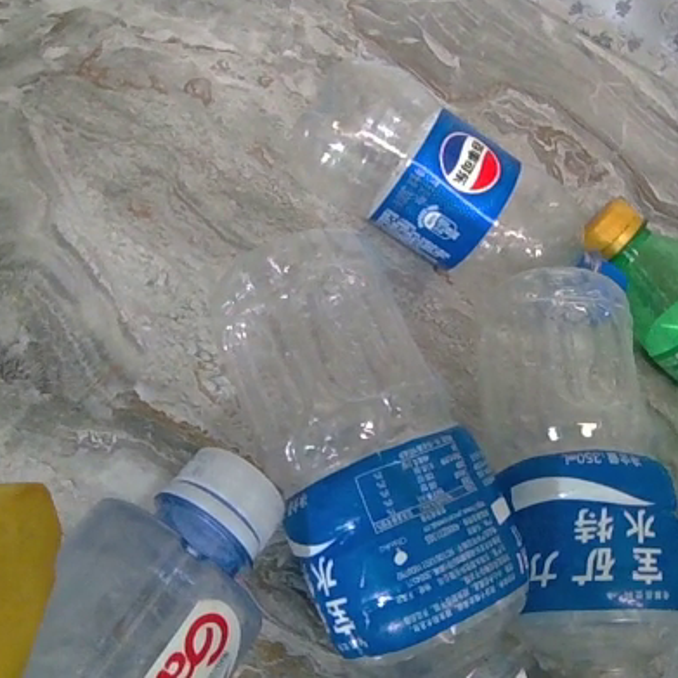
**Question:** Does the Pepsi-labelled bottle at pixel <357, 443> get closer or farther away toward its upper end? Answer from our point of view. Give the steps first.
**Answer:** Ends: upper <276, 242>; lower <451, 672>
Axis, lower to upper (right, down, forward): x=-0.36, y=-0.85, z=0.38
Result: farther away

